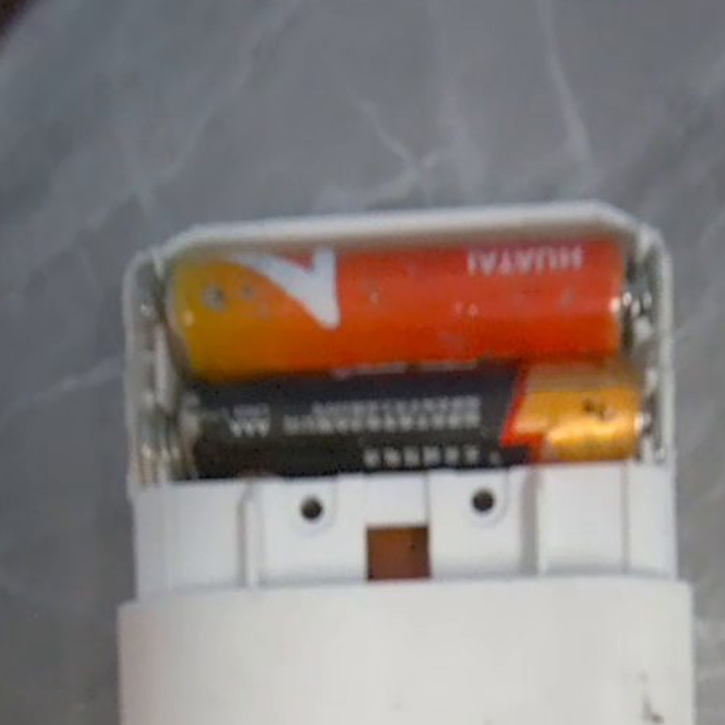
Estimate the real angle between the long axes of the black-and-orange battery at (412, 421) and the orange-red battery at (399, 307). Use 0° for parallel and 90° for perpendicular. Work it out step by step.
Ends: left (183, 437); right (643, 405)
Axis, right to left (right, down, forward): x=-0.99, y=0.08, z=0.09
Other ends: right (628, 299); left (168, 316)
Other axis, left to right: x=0.99, y=-0.04, z=-0.12
Result: 2°

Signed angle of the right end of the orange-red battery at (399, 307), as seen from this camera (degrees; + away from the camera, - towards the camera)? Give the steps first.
Ends: right (628, 299); left (168, 316)
Axis, left to right (right, down, forward): x=0.99, y=-0.04, z=-0.12
Result: -5

